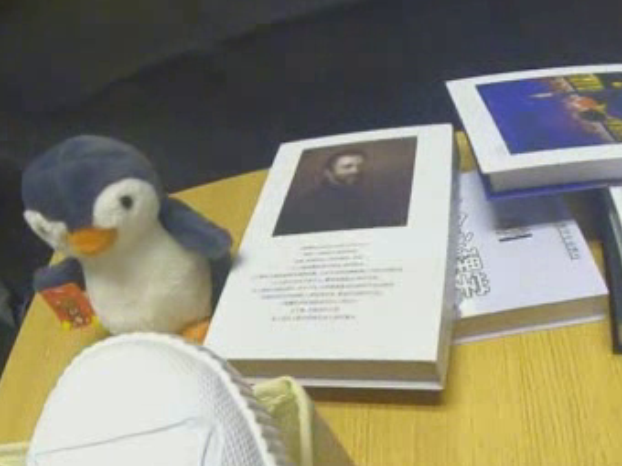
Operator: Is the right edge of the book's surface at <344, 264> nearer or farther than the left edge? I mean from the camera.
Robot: nearer
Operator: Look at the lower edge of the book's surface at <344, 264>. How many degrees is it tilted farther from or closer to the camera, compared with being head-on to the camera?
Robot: closer by 46°
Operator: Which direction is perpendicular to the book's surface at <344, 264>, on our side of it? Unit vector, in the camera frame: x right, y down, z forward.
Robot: [-0.35, -0.71, -0.61]
